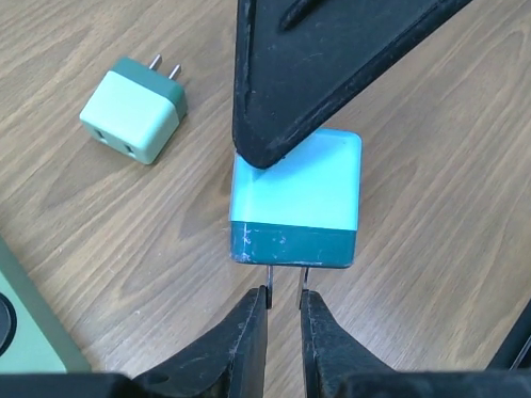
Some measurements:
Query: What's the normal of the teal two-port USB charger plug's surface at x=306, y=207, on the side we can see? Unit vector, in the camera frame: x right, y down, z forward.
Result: (0.19, -0.11, -0.98)
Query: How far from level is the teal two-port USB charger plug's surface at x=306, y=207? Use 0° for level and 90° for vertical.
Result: 16°
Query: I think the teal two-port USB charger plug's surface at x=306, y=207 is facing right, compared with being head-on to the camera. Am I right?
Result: Yes
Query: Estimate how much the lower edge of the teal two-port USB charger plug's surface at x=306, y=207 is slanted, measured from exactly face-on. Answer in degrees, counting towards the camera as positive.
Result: 5
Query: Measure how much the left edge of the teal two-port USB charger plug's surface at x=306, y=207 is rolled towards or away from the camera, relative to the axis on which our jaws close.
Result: 16° towards
